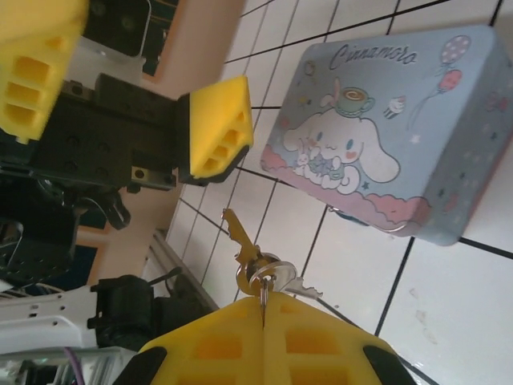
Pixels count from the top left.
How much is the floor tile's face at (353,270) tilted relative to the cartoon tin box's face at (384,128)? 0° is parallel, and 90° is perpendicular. 1 deg
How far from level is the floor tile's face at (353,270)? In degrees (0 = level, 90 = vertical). 0 deg
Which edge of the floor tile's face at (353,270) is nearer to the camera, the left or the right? the right edge
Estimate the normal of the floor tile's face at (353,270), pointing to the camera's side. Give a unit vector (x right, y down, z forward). [-0.79, -0.25, -0.56]
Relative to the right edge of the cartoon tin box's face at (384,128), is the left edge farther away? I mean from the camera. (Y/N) Y
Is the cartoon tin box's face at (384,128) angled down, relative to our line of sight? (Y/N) N
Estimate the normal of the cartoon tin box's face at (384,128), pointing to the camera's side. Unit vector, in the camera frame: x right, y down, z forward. [-0.80, -0.23, -0.55]
